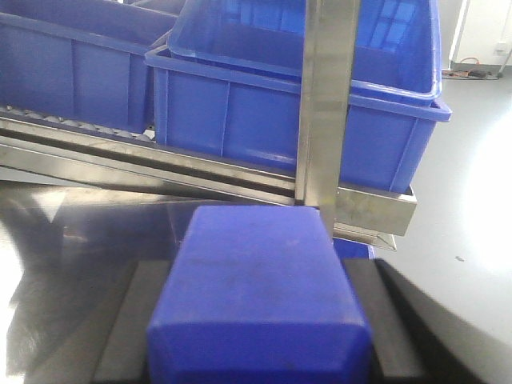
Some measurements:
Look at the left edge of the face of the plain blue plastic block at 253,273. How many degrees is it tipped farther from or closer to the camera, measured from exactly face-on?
3° farther
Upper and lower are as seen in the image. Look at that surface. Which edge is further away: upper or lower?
upper
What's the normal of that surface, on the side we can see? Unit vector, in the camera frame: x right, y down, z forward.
(-0.03, -0.92, -0.40)
